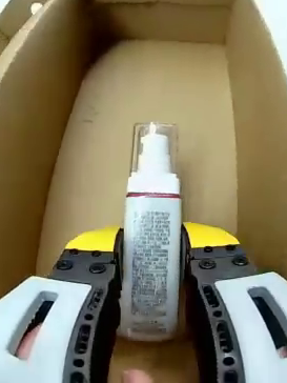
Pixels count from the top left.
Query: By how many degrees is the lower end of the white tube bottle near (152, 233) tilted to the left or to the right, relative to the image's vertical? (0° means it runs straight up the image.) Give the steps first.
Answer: Ends: lower (151, 340); upper (152, 123)
Result: 0°.
